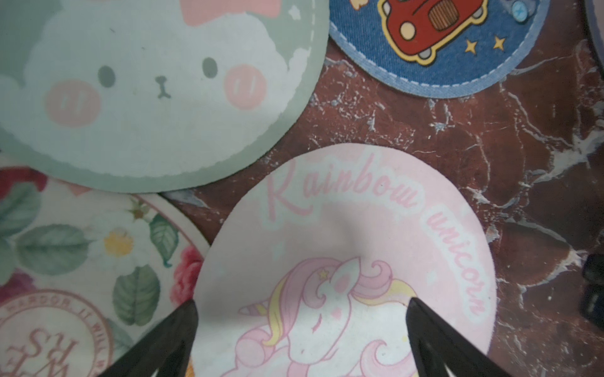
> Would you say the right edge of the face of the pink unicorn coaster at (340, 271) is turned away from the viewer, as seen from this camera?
Yes
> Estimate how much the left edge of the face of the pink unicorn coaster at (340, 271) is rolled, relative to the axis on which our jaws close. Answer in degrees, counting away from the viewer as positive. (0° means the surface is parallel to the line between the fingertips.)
-10
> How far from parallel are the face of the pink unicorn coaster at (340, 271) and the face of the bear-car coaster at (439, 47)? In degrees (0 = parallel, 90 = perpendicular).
0°
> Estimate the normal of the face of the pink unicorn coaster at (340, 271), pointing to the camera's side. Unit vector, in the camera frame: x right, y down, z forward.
[0.17, 0.01, -0.99]
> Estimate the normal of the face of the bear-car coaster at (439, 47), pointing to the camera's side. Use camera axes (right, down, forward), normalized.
[0.17, 0.02, -0.99]
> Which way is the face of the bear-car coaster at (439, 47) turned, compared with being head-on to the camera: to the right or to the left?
Right
